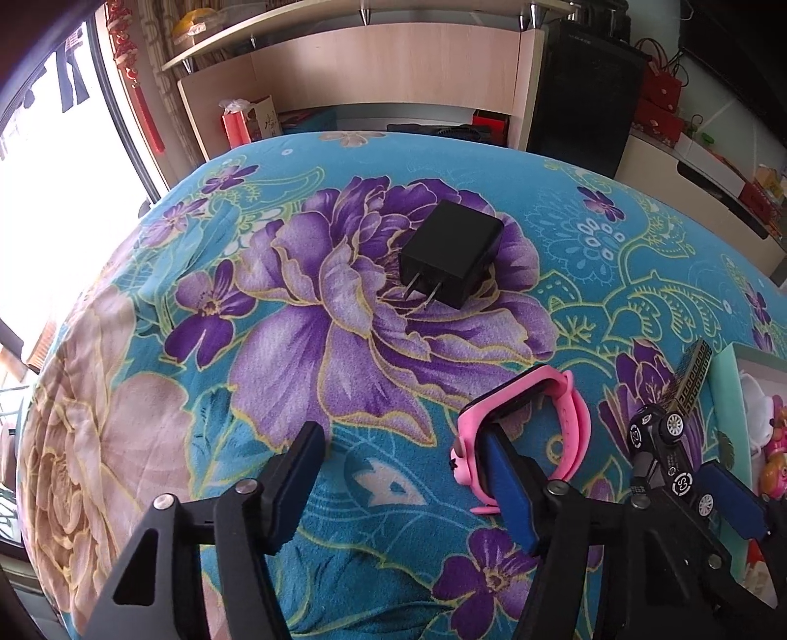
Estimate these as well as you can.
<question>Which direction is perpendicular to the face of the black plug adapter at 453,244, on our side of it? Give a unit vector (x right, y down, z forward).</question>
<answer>[-0.10, -0.49, -0.87]</answer>
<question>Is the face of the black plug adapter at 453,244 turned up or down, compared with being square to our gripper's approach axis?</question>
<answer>up</answer>
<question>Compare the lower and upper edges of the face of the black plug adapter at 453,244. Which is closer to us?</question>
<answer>lower</answer>
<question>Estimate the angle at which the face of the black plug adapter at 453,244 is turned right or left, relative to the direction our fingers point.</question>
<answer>left by 8°</answer>
